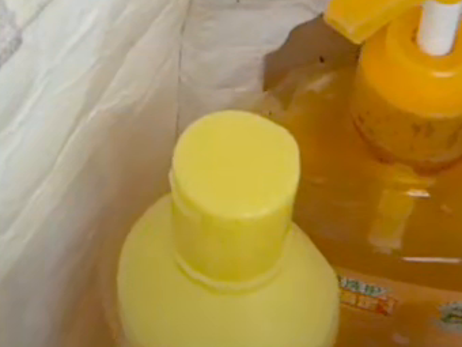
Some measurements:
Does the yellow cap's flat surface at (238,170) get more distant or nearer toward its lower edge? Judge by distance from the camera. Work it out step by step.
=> Normal (right, down, forward): (0.15, -0.63, -0.76)
Result: Nearer
